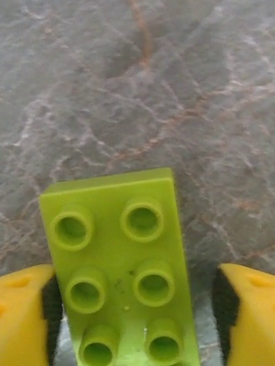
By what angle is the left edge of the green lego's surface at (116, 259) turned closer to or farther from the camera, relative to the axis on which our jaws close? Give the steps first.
Normal (right, down, forward): (-0.08, 0.32, -0.94)
Line between the fingertips: (1.00, 0.00, 0.00)
Result: farther from the camera by 4 degrees
